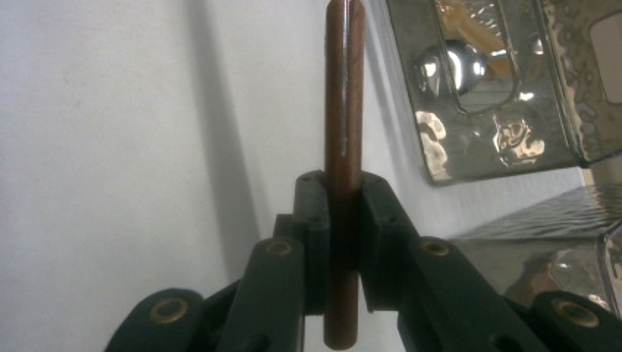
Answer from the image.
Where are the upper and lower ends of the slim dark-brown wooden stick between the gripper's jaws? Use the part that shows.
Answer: (343, 0) and (345, 349)
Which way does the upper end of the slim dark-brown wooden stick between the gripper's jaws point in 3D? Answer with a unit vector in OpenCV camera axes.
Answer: [-0.02, -0.99, -0.13]
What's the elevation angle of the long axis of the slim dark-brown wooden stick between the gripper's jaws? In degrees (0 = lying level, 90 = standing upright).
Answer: 15 degrees
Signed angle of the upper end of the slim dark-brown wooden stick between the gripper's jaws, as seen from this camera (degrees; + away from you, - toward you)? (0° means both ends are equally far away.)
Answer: -10
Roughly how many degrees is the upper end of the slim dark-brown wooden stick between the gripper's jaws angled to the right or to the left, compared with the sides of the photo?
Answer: 0 degrees
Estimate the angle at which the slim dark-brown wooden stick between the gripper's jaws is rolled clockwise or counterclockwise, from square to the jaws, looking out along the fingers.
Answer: CCW by 1 degree
